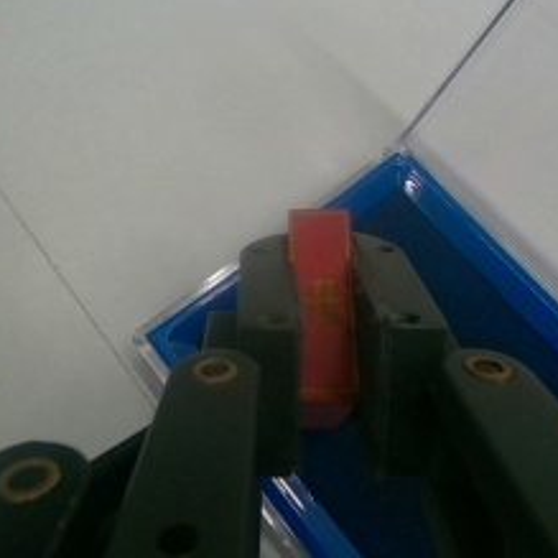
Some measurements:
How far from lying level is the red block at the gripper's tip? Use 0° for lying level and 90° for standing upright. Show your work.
Ends: upper (316,208); lower (336,426)
Axis, lower to upper (right, down, forward): (-0.04, -0.90, 0.44)
Up: (0.11, -0.33, -0.94)
Result: 7°.

